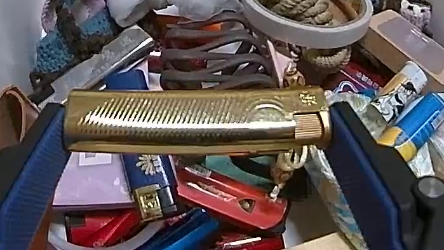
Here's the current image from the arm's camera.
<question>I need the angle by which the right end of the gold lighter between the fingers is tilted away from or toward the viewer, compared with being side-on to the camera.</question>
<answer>1° away from the viewer</answer>
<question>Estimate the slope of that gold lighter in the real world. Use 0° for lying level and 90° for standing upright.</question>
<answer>11°</answer>
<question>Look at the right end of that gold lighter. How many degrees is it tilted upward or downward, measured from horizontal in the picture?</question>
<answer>1° upward</answer>
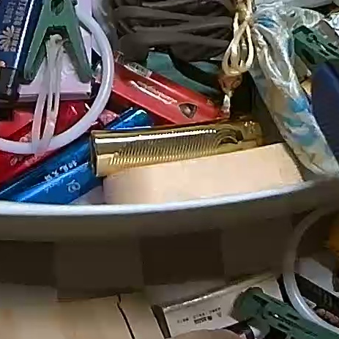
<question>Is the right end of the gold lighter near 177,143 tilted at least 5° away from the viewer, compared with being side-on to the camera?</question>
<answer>yes</answer>
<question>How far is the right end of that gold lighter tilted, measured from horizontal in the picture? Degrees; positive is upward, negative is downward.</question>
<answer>8</answer>
